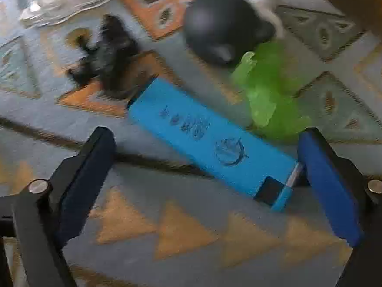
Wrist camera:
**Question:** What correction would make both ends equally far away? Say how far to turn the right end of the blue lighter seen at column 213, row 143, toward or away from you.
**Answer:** turn it 8° away from me

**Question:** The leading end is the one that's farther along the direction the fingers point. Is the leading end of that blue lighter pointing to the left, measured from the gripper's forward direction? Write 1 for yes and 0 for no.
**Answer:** 1

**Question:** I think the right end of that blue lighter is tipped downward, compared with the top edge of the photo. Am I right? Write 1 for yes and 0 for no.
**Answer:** 1

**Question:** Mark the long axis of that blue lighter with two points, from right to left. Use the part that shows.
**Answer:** column 294, row 190 and column 135, row 92

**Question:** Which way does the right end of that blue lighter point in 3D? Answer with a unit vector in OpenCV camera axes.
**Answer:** (0.82, 0.54, -0.19)

